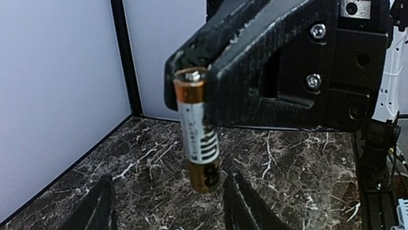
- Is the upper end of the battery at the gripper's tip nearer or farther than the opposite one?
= Nearer
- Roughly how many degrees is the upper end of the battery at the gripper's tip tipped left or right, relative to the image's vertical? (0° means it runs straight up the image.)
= Left by 13 degrees
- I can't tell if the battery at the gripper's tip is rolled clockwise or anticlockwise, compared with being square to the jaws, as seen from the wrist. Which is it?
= Anticlockwise
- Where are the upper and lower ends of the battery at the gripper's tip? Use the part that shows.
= [184, 69] and [211, 191]
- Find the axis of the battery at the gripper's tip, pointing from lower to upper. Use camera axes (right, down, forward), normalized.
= x=-0.18, y=-0.82, z=-0.55
